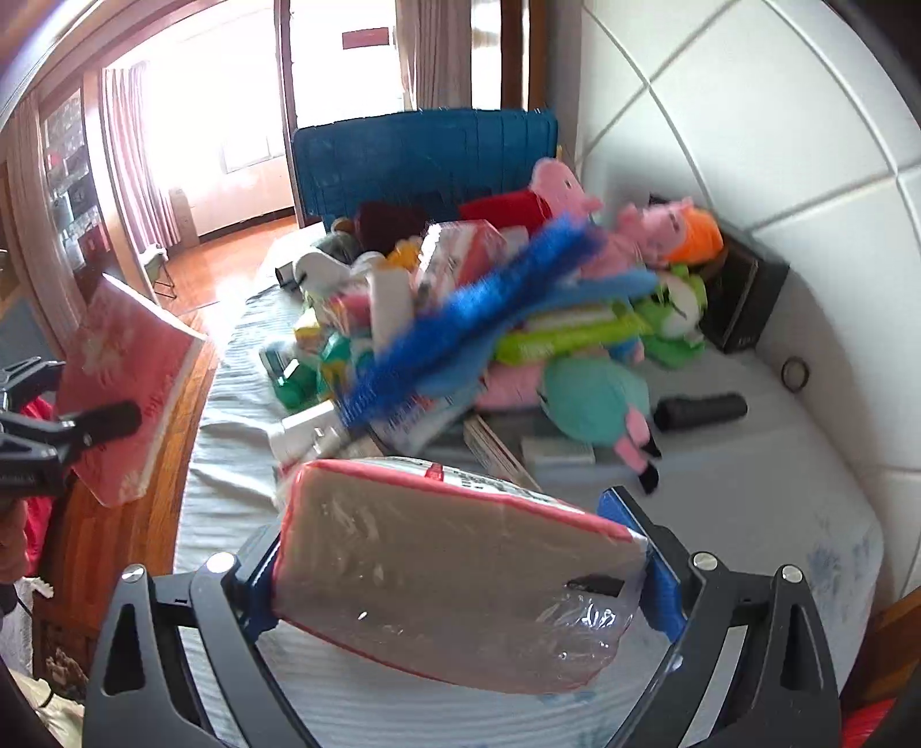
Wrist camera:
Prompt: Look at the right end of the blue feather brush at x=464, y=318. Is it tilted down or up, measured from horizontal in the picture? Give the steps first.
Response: Ends: right x=594, y=225; left x=338, y=418
Result: up

